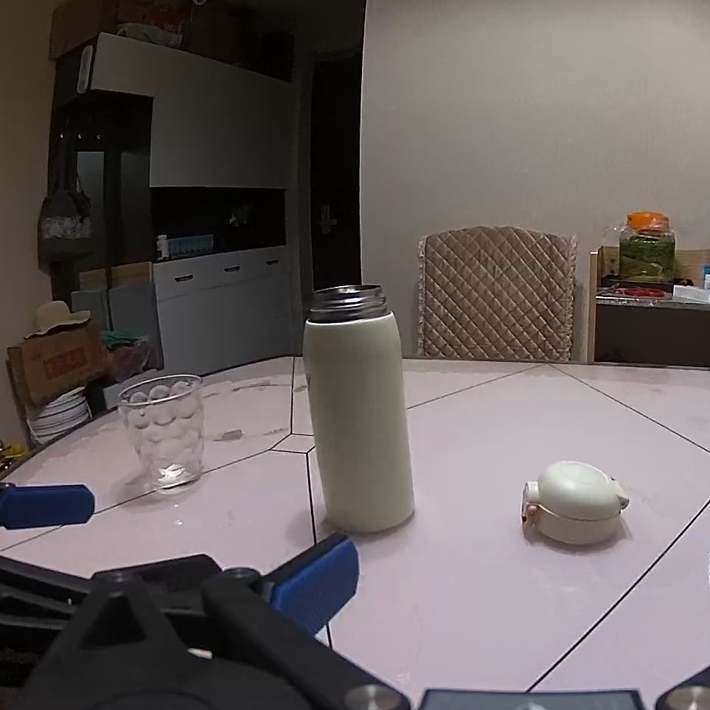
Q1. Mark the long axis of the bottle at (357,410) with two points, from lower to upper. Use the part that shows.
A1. (369,534) and (352,285)

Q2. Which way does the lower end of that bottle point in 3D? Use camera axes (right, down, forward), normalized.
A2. x=0.05, y=0.98, z=0.20

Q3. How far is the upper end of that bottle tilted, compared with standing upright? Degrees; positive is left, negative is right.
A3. -2

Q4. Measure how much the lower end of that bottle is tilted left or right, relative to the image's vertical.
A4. right by 4°

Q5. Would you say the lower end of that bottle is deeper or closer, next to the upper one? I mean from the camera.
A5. deeper

